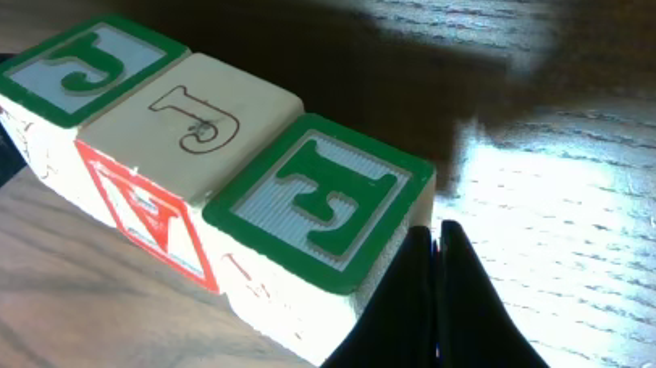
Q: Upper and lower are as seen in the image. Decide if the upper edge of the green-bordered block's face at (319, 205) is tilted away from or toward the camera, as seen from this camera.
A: Away.
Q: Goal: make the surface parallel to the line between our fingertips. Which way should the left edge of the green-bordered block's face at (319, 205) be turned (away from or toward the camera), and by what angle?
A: Turn it 3° away from the camera.
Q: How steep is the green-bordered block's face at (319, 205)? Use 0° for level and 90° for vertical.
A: 71°.
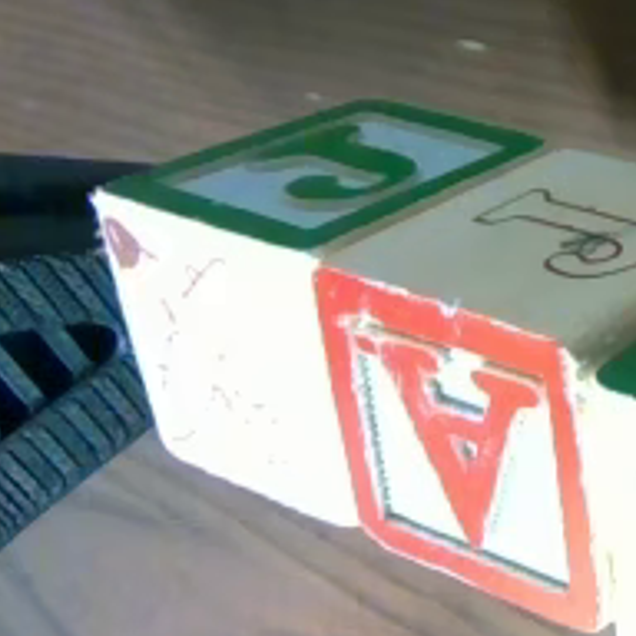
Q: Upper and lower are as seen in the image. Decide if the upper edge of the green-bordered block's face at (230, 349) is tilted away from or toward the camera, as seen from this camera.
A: Toward.
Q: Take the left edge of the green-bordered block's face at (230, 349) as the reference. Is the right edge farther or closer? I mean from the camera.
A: Closer.
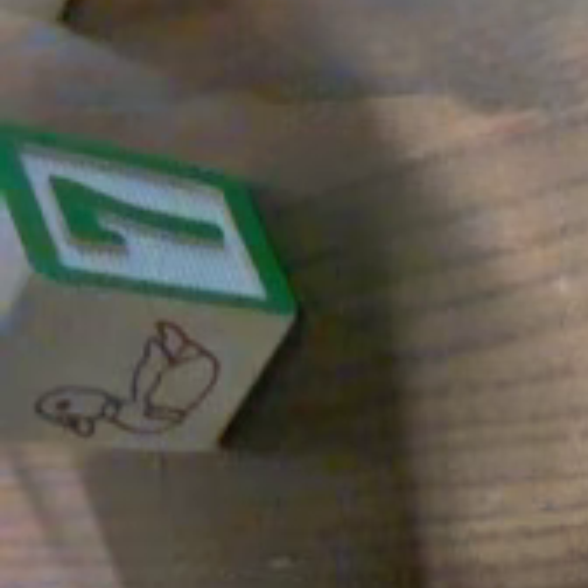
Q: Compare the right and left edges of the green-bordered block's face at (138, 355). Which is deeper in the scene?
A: Right.
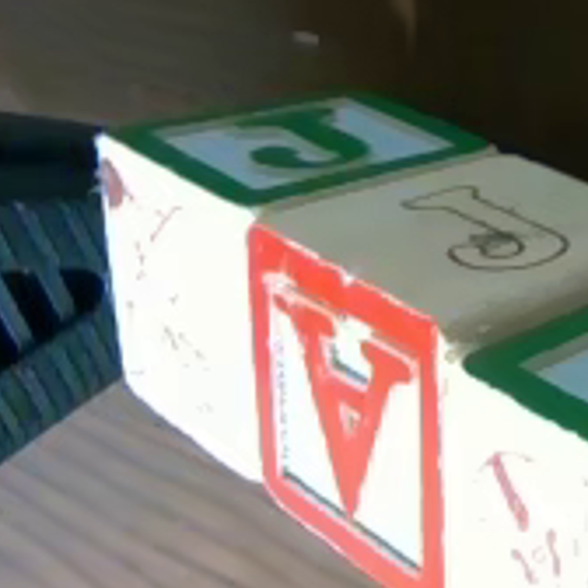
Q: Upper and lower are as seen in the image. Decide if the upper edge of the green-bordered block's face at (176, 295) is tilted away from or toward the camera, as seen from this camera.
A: Toward.
